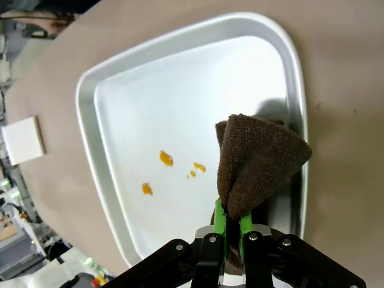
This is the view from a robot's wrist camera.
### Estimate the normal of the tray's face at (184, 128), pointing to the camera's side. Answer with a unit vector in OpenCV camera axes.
(-0.52, 0.28, -0.80)

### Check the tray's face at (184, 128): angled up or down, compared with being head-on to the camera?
Down.

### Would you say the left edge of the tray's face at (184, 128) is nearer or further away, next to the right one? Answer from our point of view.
Further away.

